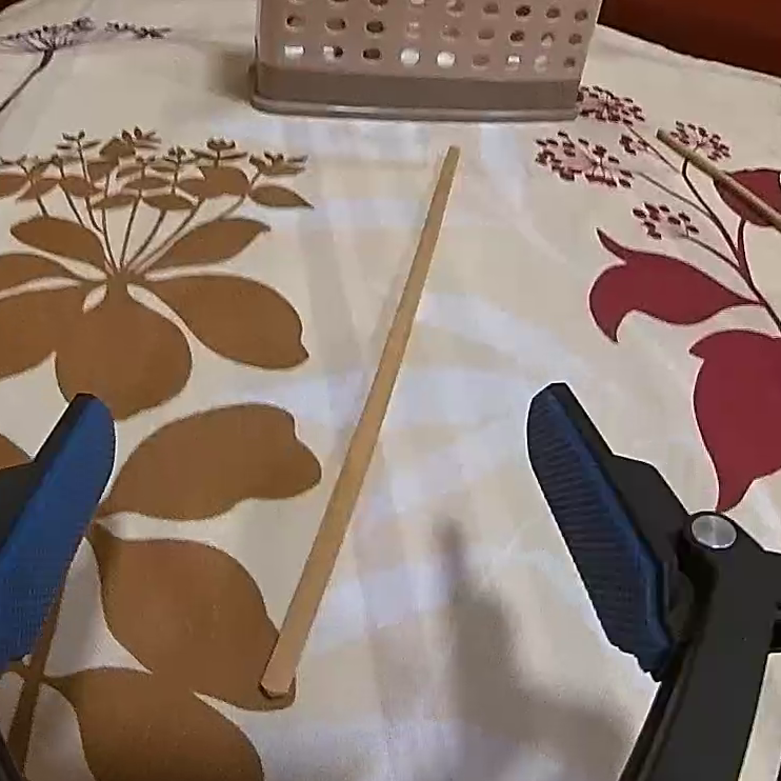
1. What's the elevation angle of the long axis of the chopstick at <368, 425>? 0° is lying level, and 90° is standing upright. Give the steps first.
Ends: upper <455, 146>; lower <268, 696>
Axis, lower to upper (right, down, forward): x=0.22, y=-0.73, z=0.65
Up: x=0.15, y=-0.63, z=-0.76
Result: 0°
